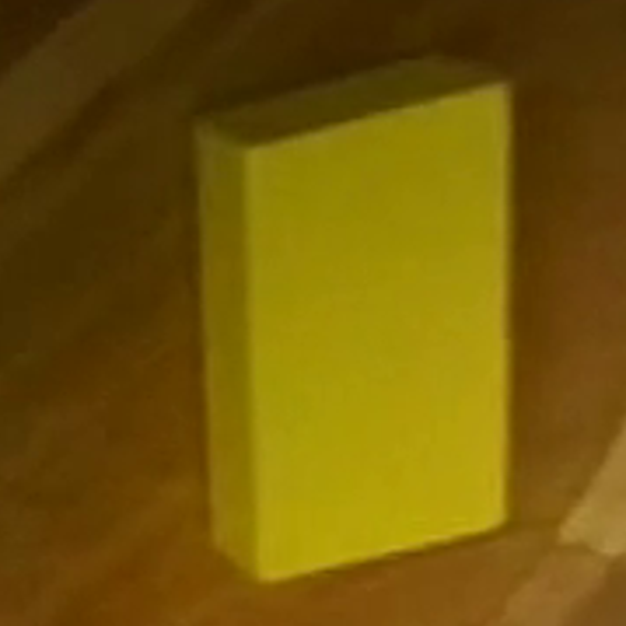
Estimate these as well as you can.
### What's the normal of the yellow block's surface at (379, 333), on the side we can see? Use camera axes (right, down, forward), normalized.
x=0.39, y=0.34, z=-0.86

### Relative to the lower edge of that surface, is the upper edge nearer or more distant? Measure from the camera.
Nearer.

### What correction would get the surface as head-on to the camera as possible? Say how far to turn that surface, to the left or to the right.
Turn it to the left by 25 degrees.

